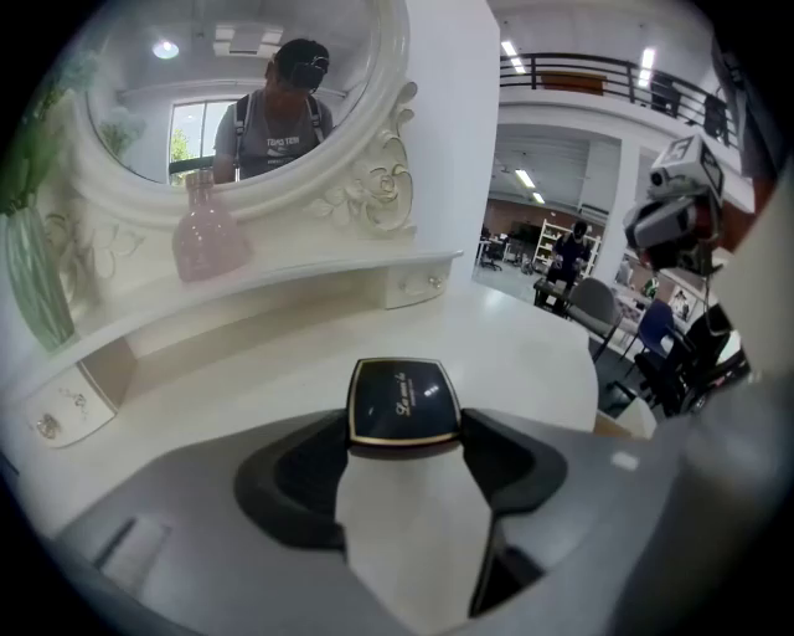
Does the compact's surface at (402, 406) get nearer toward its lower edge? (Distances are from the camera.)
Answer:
yes
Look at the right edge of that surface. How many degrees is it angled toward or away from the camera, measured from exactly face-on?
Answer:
1 deg away
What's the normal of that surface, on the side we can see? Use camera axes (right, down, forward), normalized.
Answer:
[0.00, -0.82, -0.57]
